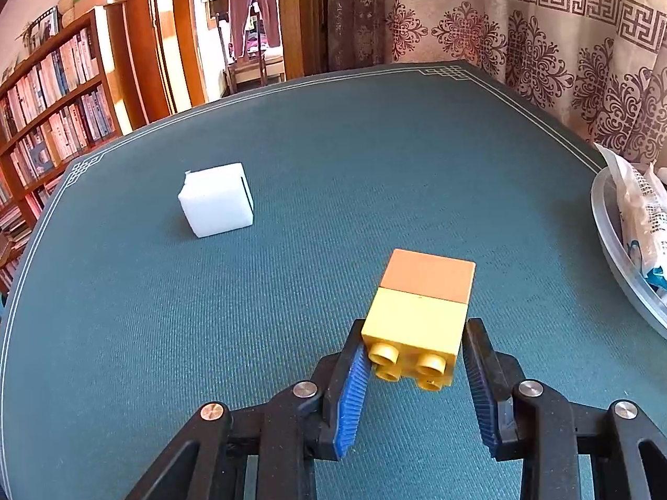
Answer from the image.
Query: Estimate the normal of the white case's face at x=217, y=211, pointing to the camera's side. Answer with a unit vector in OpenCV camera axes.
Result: x=0.21, y=0.68, z=-0.71
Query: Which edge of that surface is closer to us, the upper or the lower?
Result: The upper edge.
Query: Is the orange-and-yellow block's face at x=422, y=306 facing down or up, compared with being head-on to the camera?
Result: Up.
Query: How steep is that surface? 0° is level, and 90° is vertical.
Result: 4°.
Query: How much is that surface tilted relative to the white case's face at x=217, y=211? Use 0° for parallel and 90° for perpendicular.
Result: 89°.
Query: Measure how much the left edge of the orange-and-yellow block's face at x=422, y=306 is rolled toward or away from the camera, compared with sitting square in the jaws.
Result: 0°.
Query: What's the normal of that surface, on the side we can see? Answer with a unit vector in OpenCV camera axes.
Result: x=-0.19, y=-0.67, z=-0.72
